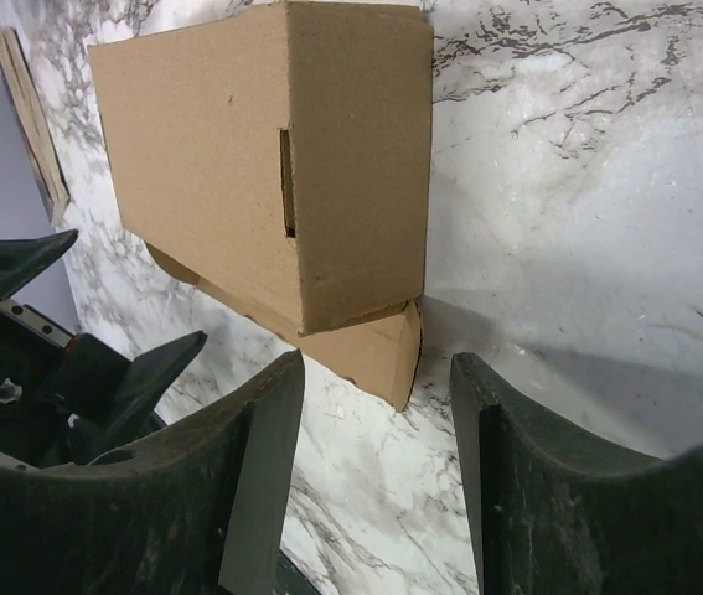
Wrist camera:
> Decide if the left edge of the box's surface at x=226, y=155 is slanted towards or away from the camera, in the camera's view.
Away
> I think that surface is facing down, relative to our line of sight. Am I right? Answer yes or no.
Yes
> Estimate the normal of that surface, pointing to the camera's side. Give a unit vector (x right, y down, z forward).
(-0.78, 0.24, -0.57)
